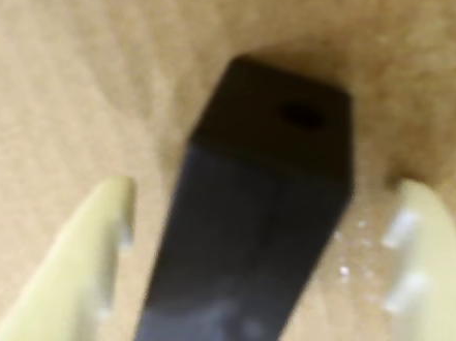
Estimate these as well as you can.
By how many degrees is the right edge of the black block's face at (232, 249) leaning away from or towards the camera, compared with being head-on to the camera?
14 deg towards the camera

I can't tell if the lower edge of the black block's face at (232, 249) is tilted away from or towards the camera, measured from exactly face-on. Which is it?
Away from the camera

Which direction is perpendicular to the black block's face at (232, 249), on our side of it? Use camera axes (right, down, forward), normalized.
x=-0.19, y=0.54, z=-0.82

